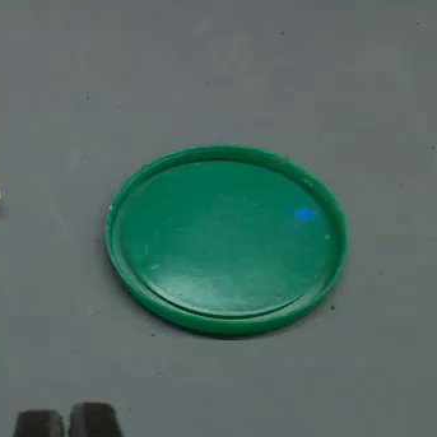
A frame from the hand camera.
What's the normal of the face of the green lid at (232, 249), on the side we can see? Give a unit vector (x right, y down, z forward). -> (0.04, -0.66, -0.75)
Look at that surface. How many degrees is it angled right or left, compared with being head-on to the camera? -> right by 4 deg
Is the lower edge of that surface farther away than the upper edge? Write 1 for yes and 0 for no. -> 0
